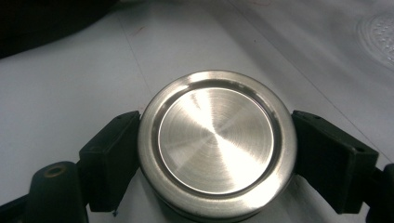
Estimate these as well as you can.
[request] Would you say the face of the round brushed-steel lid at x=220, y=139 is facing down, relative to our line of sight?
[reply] No
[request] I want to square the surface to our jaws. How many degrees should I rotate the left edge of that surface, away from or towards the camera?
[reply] Turn it towards the camera by 5°
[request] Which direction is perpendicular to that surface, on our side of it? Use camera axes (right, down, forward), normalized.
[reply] (-0.08, -0.47, -0.88)
